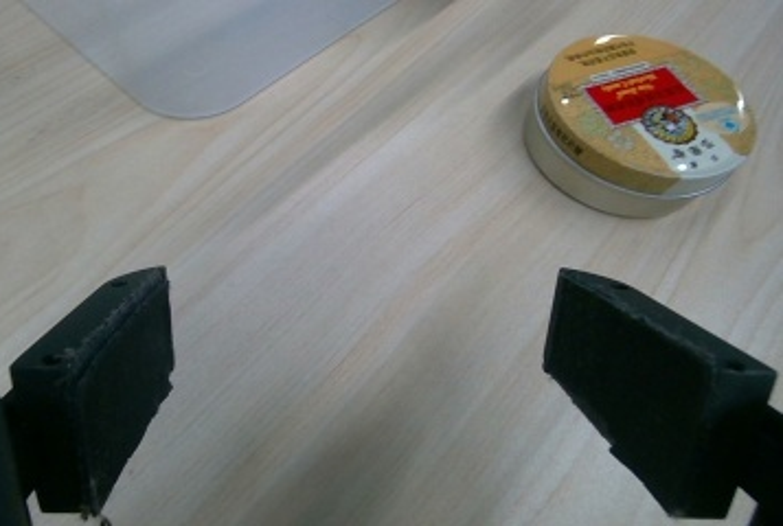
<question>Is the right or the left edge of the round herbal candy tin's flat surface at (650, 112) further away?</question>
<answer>The right edge</answer>
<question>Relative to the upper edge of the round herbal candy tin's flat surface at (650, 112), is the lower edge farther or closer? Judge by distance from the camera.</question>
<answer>Closer</answer>
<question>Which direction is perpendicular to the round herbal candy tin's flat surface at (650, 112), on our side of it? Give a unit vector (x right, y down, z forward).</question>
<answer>[0.14, -0.47, -0.87]</answer>
